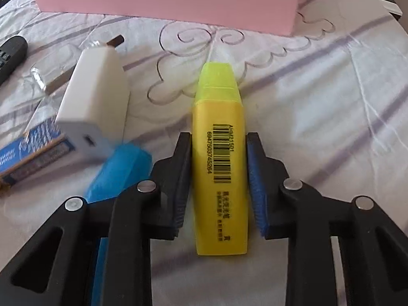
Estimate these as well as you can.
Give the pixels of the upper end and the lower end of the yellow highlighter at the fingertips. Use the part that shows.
column 218, row 62 and column 220, row 255

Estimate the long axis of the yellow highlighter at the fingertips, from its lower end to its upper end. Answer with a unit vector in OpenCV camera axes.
(0.01, -0.97, 0.25)

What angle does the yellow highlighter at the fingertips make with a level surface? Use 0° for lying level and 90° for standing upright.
10 degrees.

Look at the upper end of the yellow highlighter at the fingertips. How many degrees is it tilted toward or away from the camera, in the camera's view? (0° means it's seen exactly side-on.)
15 degrees away.

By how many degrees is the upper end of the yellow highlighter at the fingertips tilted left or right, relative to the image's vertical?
1 degree left.

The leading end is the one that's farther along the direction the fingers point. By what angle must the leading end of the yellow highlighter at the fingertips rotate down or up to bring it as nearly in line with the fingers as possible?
Turn it 44 degrees down.

